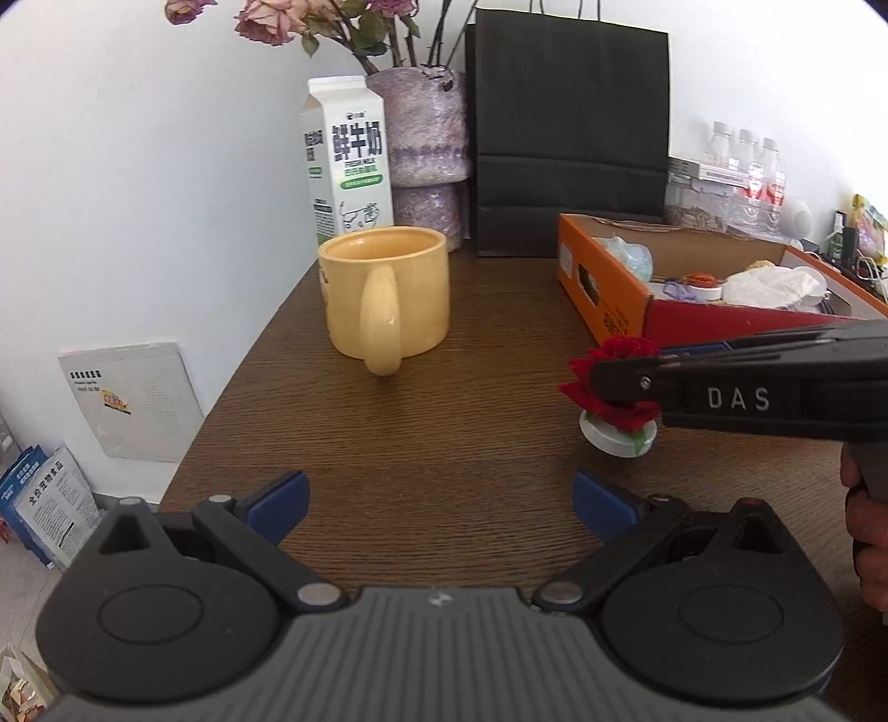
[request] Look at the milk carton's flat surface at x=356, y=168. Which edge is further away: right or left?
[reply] The right edge
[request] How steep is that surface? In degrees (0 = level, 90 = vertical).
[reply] 89°
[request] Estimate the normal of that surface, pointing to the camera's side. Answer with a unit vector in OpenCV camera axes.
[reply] x=0.62, y=0.38, z=-0.69
